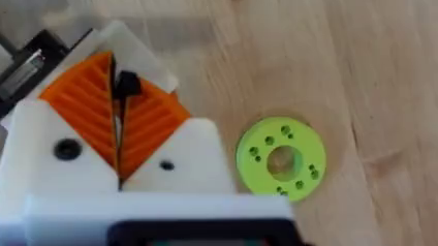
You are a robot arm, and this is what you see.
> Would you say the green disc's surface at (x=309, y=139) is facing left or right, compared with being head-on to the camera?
right
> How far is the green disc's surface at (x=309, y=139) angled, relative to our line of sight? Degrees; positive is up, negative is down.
-17
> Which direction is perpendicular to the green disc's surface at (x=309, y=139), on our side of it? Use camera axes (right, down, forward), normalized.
[0.28, 0.24, -0.93]
